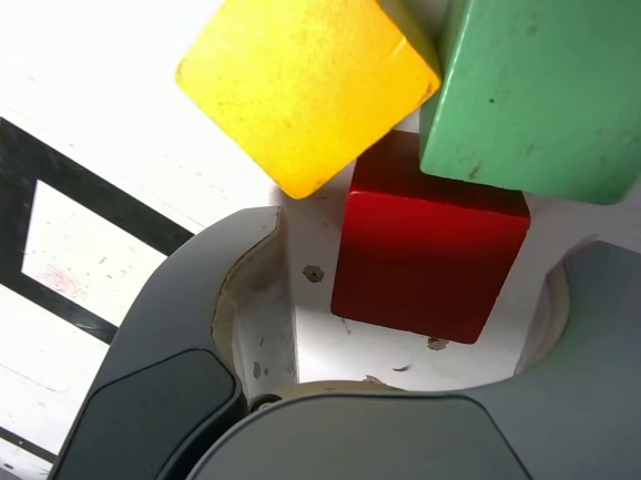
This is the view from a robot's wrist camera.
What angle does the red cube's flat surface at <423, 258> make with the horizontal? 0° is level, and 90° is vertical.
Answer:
3°
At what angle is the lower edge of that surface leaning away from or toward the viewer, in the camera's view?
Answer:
32° away
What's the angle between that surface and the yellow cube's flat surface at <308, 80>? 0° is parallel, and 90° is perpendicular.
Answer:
2°
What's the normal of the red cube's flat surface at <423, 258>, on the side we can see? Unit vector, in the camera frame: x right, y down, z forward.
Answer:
x=-0.19, y=0.49, z=-0.85
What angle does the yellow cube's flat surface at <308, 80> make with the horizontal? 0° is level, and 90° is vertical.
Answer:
2°
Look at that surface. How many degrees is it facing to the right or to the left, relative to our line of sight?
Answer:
11° left
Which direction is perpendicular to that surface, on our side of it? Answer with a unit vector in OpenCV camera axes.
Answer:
x=-0.16, y=0.52, z=-0.84
